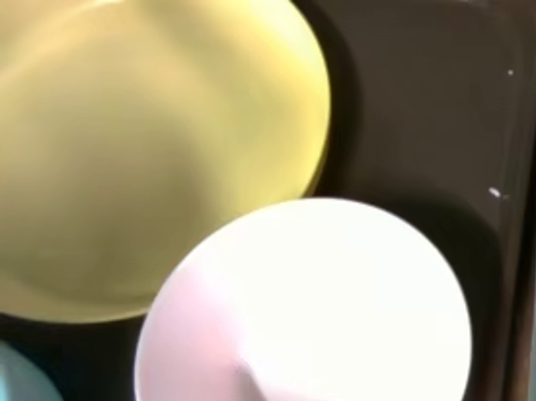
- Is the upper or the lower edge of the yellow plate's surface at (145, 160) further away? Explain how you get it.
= Normal (right, down, forward): (-0.43, -0.41, -0.81)
Result: upper
